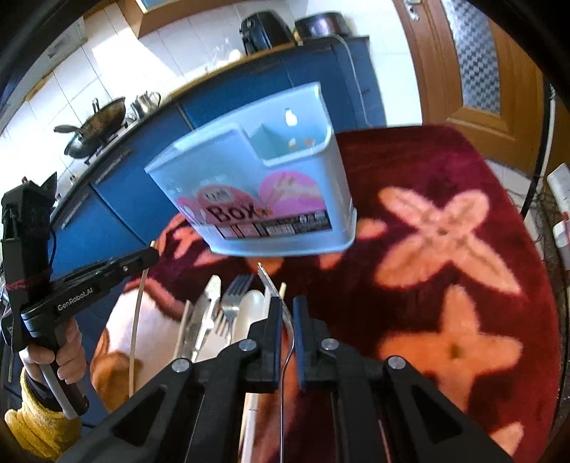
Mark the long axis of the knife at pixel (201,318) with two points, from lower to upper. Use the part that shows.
(185,360) and (218,276)
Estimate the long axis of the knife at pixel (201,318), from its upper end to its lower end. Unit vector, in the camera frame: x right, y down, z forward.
(-0.26, 0.78, -0.58)
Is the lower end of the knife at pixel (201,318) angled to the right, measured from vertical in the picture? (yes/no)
no
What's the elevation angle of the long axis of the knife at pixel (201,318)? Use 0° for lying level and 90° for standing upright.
6°
